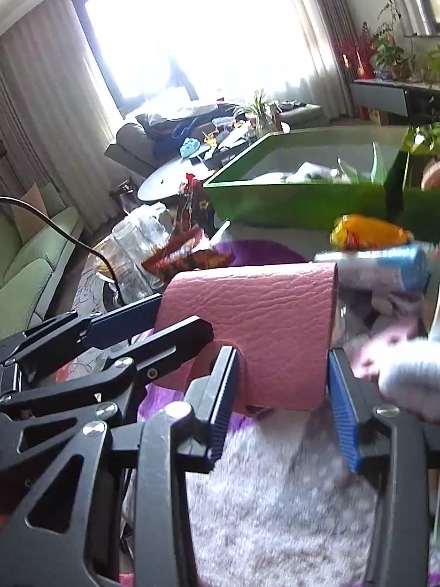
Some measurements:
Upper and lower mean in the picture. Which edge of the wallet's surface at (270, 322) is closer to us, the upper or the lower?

Lower.

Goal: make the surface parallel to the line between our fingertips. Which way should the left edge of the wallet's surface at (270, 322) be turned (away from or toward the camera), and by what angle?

Turn it 20° toward the camera.

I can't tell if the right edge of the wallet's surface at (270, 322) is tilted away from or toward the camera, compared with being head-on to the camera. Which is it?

Toward.

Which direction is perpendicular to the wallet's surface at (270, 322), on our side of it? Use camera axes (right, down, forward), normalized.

[-0.50, -0.43, -0.75]

